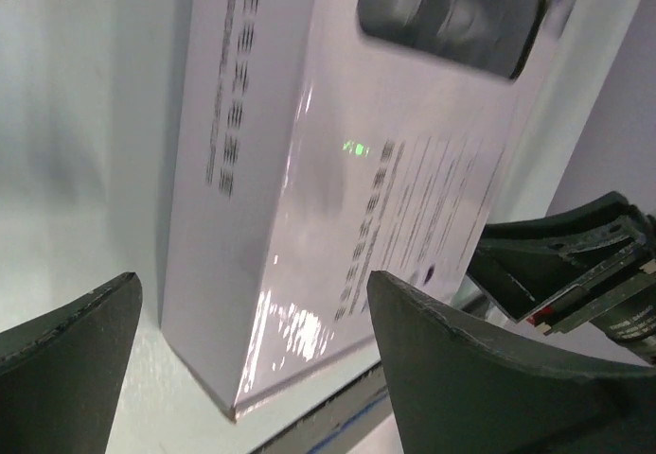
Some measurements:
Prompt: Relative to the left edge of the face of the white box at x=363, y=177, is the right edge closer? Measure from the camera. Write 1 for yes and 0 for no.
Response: 0

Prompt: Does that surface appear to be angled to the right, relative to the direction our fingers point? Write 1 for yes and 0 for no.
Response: 1

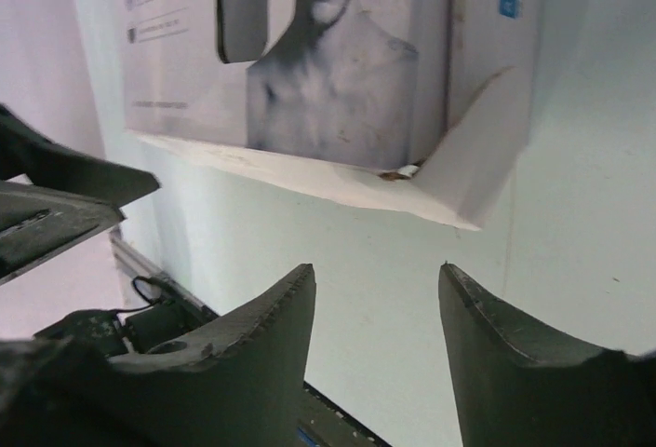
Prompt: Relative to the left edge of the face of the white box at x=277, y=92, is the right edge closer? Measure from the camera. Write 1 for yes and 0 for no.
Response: 1

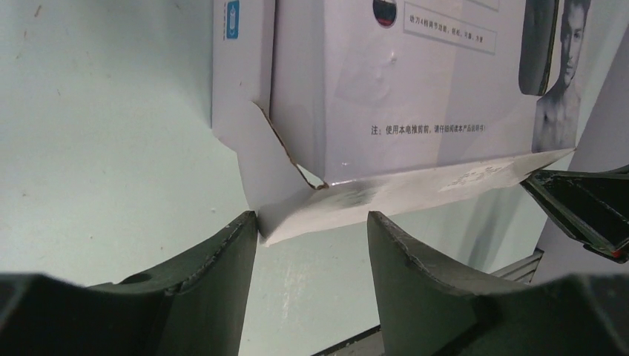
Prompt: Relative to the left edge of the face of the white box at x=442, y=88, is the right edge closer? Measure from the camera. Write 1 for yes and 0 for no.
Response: 0

